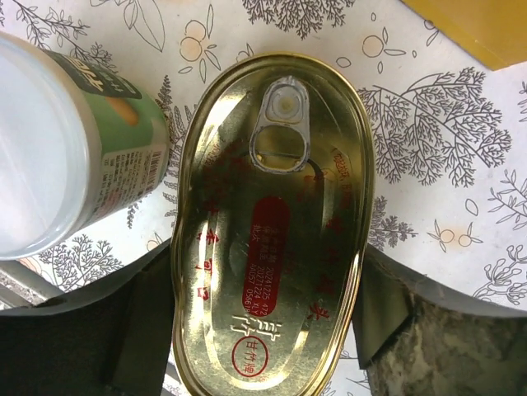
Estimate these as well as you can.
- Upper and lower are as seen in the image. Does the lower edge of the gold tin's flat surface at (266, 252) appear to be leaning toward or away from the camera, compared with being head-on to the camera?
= away from the camera
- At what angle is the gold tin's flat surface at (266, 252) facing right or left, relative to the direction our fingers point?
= 6° left
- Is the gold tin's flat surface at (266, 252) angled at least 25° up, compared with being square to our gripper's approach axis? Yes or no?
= yes
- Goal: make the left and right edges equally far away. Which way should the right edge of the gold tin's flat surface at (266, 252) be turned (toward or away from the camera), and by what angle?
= turn it 5° away from the camera
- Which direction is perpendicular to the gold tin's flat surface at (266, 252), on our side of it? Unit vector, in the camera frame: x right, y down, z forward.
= (-0.09, 0.11, -0.99)
